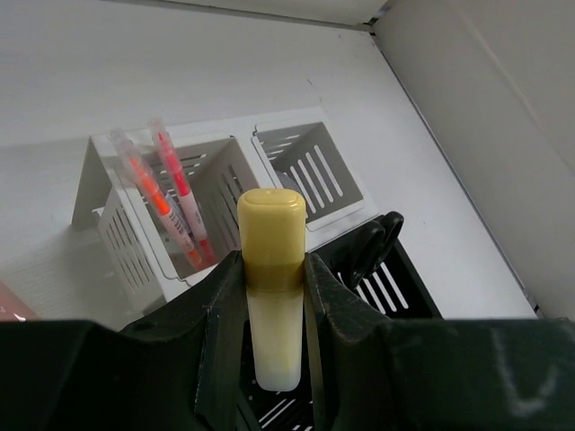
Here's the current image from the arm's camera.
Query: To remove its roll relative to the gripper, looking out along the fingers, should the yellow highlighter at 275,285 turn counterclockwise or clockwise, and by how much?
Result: Turn it clockwise by 1°
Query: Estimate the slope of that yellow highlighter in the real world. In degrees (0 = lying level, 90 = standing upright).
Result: 47°
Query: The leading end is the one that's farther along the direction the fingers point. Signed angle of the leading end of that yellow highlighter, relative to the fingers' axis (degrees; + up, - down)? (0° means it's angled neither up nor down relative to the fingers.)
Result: 74
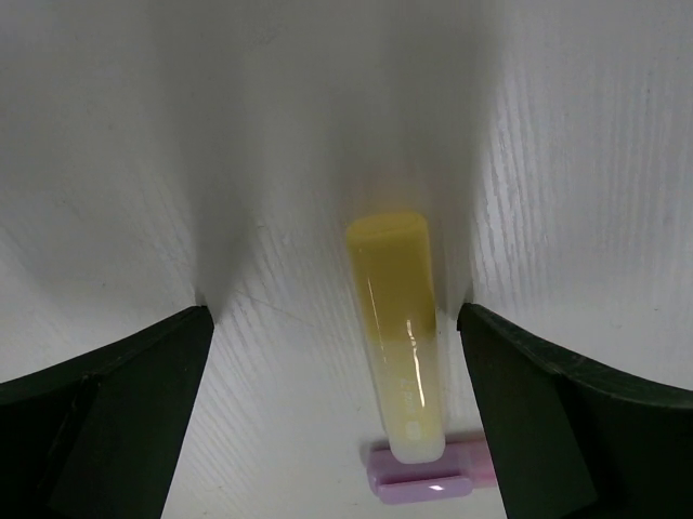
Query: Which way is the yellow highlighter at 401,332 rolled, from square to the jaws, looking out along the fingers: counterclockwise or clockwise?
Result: Counterclockwise
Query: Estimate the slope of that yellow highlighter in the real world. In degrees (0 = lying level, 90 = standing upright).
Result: 4°
